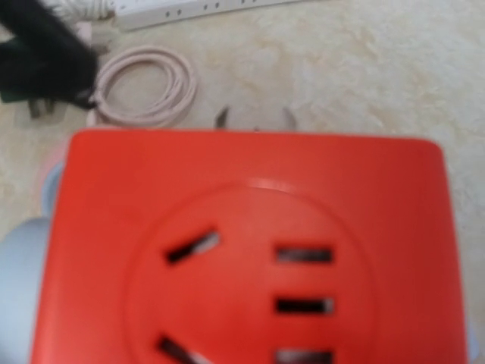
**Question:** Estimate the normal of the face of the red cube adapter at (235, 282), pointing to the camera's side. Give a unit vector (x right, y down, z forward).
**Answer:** [-0.01, -0.40, -0.92]

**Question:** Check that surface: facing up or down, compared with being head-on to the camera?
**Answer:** up

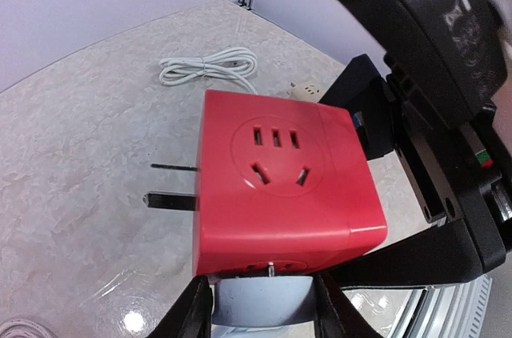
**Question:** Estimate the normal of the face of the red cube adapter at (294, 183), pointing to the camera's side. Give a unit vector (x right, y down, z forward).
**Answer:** [0.23, -0.52, -0.82]

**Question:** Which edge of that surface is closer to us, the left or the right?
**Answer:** left

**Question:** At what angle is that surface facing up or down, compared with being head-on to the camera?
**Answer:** 31° up

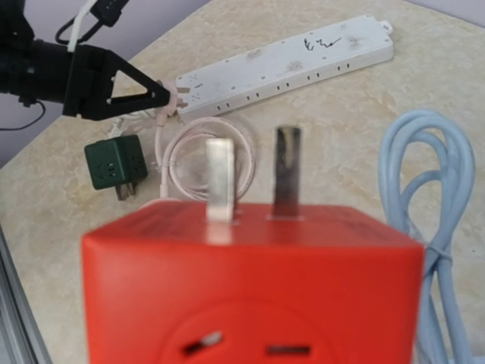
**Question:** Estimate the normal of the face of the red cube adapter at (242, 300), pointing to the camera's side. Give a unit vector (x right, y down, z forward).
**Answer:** [-0.04, 0.02, -1.00]

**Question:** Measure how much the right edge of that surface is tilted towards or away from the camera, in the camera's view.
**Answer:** 3° towards

